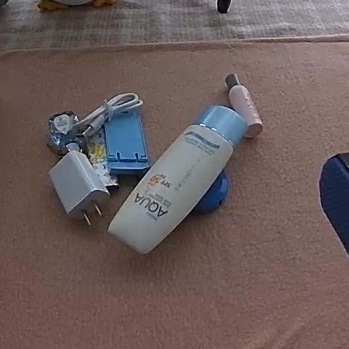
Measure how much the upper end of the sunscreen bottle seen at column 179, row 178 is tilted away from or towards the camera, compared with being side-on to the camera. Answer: Away by 23°
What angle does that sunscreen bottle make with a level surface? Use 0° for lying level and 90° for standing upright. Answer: 2°
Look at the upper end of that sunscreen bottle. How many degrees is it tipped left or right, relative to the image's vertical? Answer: Right by 40°
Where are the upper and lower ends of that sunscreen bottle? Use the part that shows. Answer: column 233, row 110 and column 122, row 244
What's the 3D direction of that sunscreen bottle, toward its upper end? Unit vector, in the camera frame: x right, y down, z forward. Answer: x=0.59, y=-0.71, z=0.38
